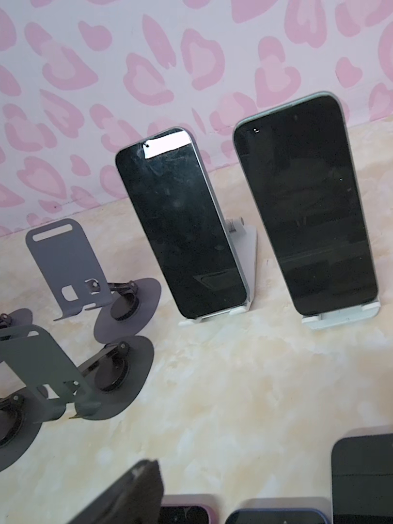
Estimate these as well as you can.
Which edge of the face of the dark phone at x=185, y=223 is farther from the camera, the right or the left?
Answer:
left
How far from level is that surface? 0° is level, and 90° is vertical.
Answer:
58 deg
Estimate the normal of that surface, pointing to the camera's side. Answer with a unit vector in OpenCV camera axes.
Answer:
x=-0.40, y=0.27, z=-0.88
